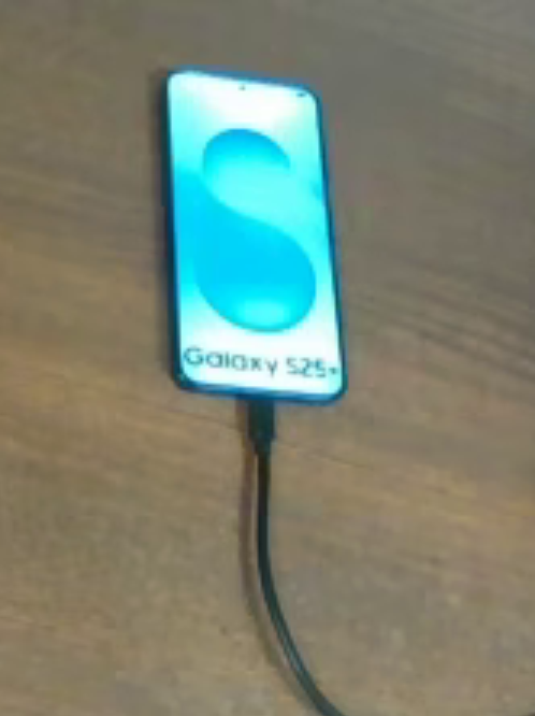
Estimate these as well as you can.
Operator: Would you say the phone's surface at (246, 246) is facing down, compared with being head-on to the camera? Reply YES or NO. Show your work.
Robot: Normal (right, down, forward): x=0.42, y=-0.45, z=-0.79
Result: NO
